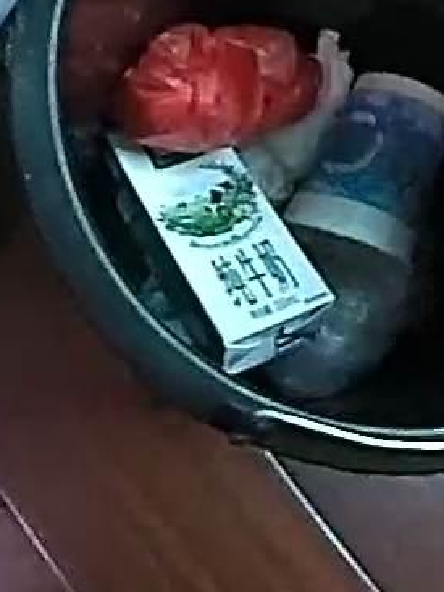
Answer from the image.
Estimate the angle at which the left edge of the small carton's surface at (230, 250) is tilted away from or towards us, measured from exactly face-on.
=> Towards by 8°.
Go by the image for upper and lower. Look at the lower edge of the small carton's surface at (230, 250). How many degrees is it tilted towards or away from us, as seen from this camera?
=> Towards by 34°.
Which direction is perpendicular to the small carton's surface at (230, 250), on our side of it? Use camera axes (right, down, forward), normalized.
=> [0.11, -0.51, -0.85]
